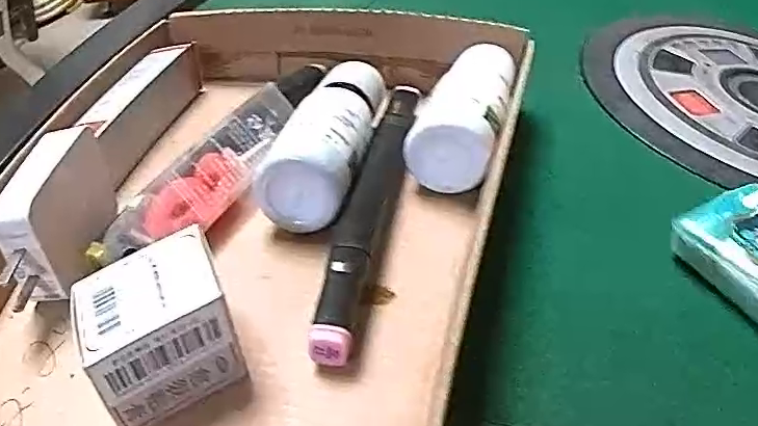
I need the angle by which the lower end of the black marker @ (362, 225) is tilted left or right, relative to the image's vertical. 17° left
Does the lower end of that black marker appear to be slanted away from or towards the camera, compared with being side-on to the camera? towards the camera
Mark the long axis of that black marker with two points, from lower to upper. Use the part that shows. (328, 366) and (410, 88)
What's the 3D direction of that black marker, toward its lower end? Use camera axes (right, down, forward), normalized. (-0.18, 0.66, -0.73)
